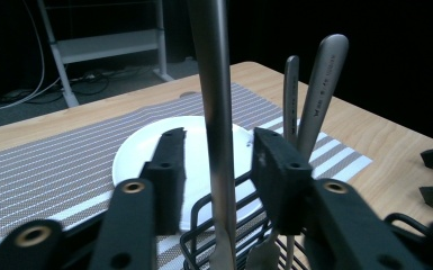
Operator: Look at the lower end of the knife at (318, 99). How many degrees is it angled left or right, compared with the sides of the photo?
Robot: left by 17 degrees
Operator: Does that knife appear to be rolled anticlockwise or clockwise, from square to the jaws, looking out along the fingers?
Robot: clockwise
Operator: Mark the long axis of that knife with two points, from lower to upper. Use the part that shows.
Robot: (299, 156) and (338, 34)
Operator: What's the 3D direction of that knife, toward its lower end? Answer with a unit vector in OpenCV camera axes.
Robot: (-0.18, 0.94, 0.31)
